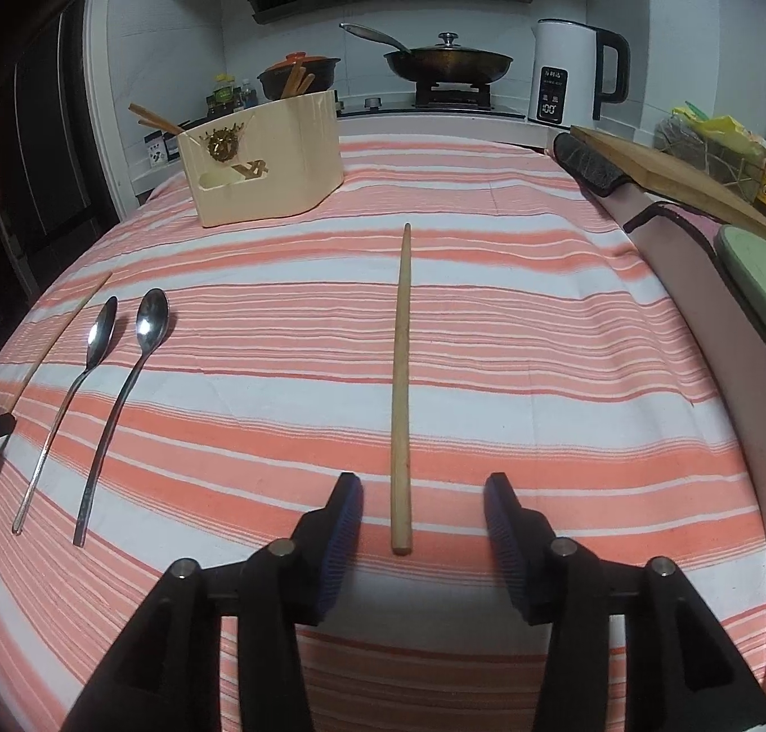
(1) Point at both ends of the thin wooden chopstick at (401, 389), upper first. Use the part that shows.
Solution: (406, 223) and (399, 554)
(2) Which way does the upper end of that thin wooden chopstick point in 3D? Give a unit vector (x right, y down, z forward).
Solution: [0.05, -0.73, 0.68]
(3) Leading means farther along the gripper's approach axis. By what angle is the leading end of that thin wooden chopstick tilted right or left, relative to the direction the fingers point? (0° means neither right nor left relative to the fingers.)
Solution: 1 degree left
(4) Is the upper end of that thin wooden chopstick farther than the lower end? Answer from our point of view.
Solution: yes
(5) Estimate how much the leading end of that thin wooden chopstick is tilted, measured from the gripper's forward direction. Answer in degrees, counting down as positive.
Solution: -36
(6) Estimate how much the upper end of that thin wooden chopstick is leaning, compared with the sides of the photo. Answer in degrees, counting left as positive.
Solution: -1
